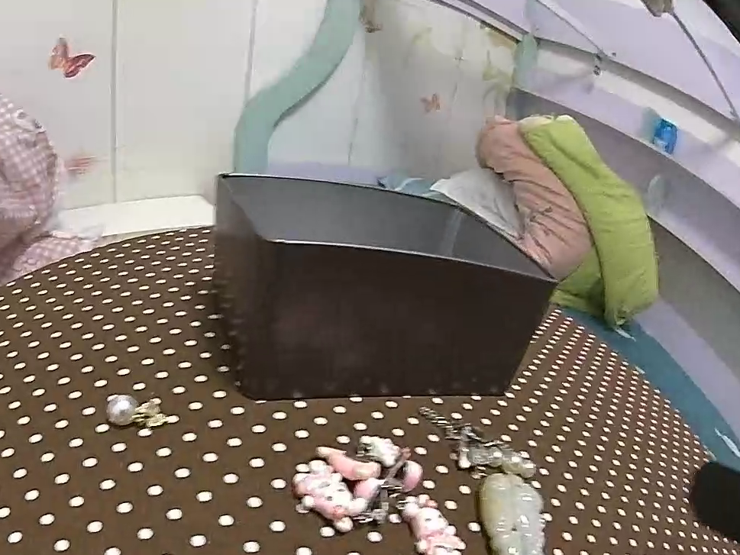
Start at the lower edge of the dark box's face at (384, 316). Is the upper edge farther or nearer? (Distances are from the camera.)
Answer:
nearer
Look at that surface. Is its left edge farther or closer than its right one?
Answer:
closer
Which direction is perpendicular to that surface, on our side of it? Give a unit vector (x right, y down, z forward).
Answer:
x=0.40, y=0.46, z=-0.79
